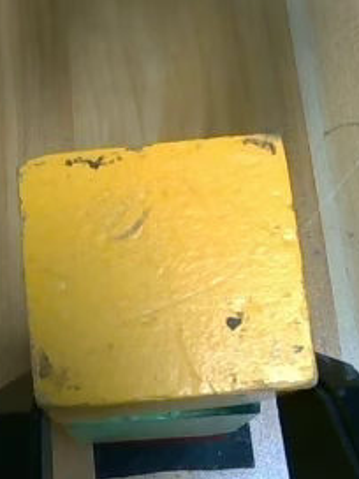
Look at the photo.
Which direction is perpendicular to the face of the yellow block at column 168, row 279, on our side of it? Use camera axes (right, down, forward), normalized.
(0.06, -0.34, -0.94)

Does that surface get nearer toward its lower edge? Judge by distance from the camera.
Yep.

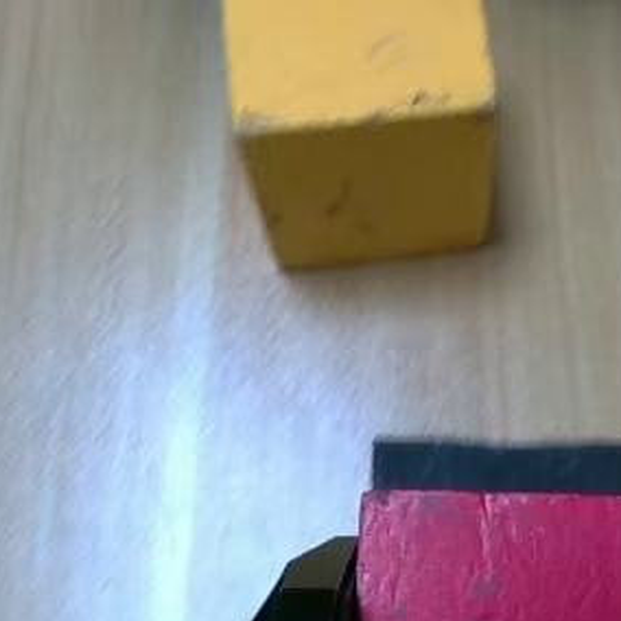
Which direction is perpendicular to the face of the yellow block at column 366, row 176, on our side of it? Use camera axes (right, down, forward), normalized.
(0.08, 0.81, -0.58)

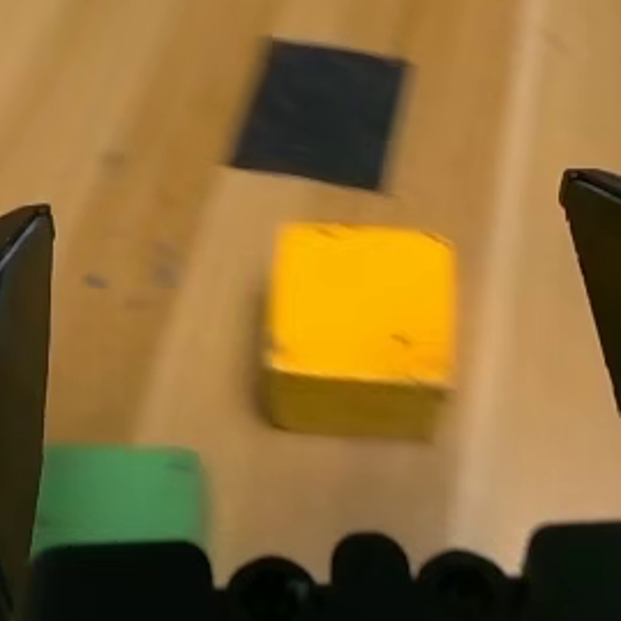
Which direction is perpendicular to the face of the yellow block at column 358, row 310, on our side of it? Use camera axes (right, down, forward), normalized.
(0.01, -0.45, -0.89)

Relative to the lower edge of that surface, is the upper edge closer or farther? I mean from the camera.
Farther.

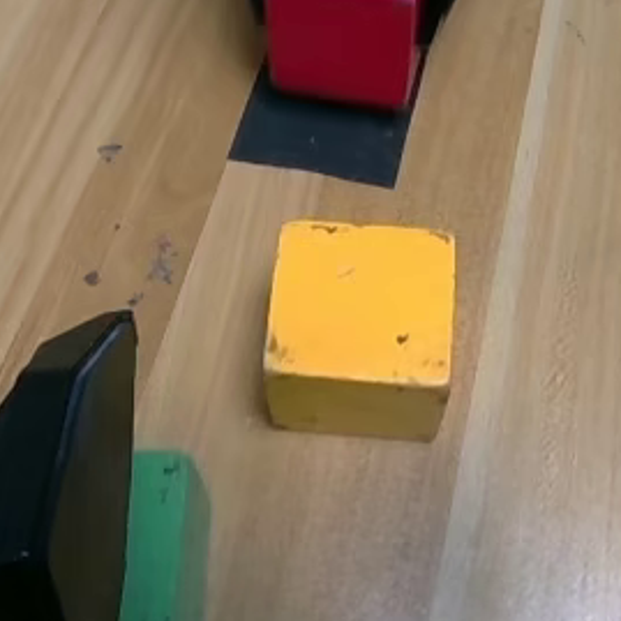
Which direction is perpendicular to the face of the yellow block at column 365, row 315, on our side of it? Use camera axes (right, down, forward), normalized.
(-0.02, -0.45, -0.89)

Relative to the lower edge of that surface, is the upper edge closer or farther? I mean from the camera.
Farther.

